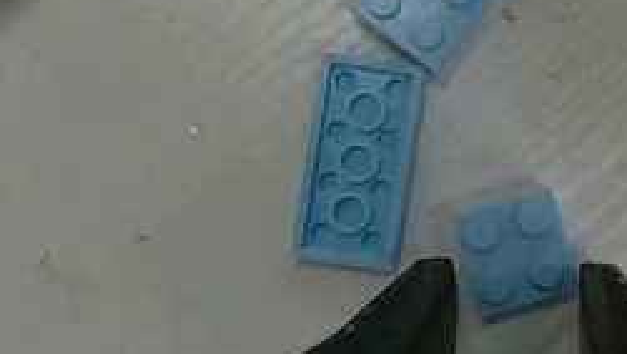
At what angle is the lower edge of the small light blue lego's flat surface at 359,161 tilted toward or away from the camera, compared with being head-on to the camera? 3° toward the camera
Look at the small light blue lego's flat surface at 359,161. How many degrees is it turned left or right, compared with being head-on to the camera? 10° left
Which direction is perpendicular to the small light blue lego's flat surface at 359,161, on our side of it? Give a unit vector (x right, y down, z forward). (-0.22, -0.04, -0.97)
